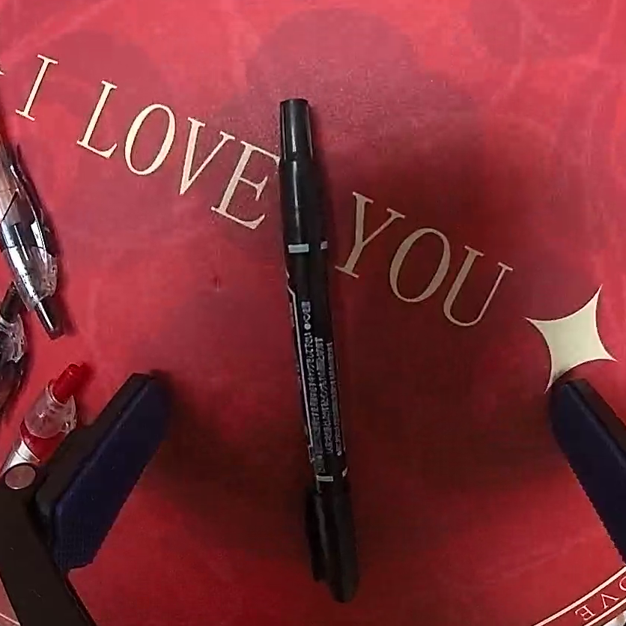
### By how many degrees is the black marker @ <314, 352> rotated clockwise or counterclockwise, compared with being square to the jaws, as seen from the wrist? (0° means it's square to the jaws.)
4° counterclockwise

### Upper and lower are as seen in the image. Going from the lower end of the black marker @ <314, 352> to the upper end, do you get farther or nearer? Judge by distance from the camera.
Nearer

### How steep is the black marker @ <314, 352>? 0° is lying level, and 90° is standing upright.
1°

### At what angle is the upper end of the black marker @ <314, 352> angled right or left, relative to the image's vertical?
5° left

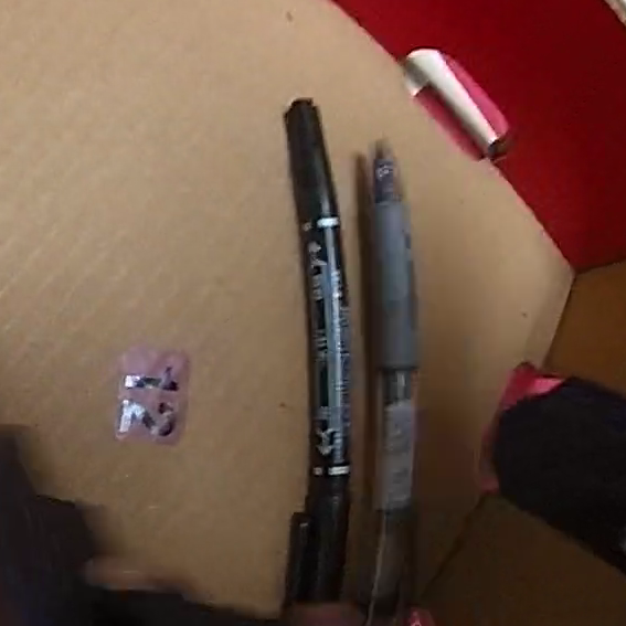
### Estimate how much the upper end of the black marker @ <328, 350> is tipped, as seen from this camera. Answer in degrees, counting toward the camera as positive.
-4

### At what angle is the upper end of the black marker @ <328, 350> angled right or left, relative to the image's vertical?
1° left

